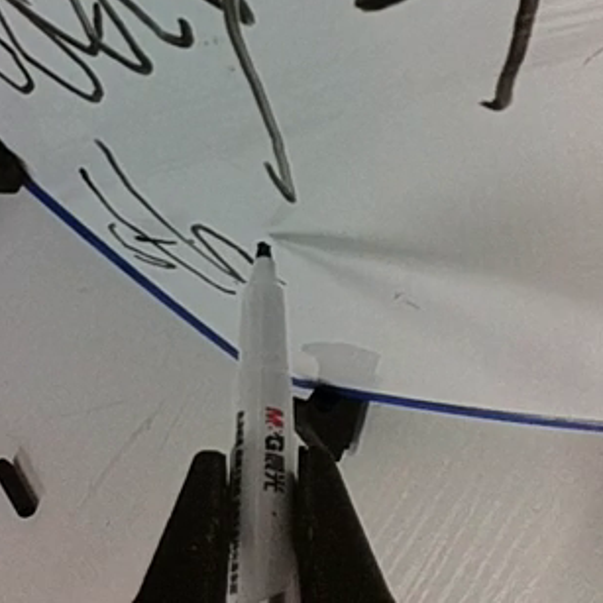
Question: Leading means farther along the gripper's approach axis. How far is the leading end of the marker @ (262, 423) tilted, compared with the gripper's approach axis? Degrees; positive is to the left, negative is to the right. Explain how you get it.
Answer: Ends: upper (264, 244); lower (261, 602)
Axis, lower to upper (right, down, forward): x=-0.04, y=-0.64, z=0.77
Fingers: x=-0.05, y=-0.65, z=0.76
Result: 0

